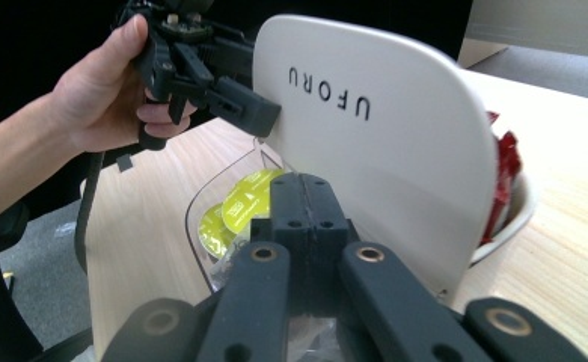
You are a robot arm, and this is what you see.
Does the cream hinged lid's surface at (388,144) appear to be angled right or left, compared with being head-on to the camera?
Left.
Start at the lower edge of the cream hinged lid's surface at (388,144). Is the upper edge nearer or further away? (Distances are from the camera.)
Nearer.
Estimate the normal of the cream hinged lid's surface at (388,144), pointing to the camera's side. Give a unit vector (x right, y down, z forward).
[-0.84, 0.30, -0.45]
